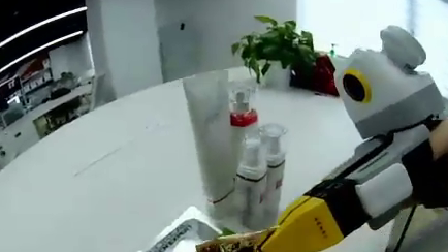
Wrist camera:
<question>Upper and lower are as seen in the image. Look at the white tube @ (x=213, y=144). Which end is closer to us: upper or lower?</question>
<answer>upper</answer>
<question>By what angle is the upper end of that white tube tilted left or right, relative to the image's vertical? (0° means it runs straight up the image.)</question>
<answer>8 degrees left</answer>
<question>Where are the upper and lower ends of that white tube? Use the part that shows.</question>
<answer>(x=204, y=73) and (x=224, y=216)</answer>
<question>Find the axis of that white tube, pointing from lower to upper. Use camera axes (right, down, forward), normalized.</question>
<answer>[-0.10, -0.92, -0.37]</answer>
